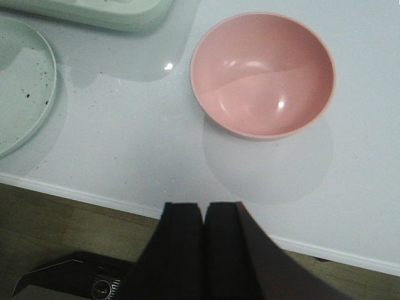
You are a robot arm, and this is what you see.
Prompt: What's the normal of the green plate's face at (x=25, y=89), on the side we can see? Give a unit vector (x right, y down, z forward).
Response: x=-0.01, y=-0.31, z=-0.95

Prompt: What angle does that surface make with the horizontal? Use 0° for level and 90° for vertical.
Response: 0°

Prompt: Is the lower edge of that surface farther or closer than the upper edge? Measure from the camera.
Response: closer

